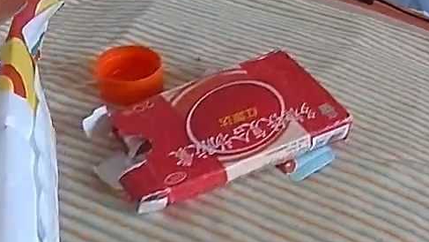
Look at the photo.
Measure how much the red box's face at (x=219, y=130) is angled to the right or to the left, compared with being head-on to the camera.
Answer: 3 degrees to the right
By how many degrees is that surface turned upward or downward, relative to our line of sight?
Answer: 46 degrees upward
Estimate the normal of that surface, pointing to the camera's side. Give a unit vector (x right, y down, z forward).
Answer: x=0.03, y=-0.73, z=-0.68
